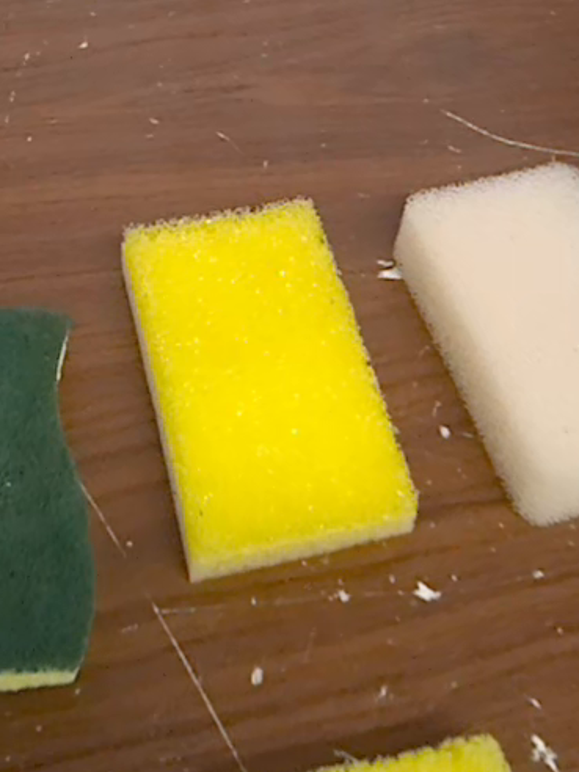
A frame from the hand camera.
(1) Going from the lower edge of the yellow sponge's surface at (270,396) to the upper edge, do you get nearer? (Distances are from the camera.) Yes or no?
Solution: no
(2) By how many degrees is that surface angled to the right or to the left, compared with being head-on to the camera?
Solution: 5° right
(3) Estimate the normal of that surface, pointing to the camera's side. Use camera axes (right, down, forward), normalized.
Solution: [0.09, -0.47, -0.88]
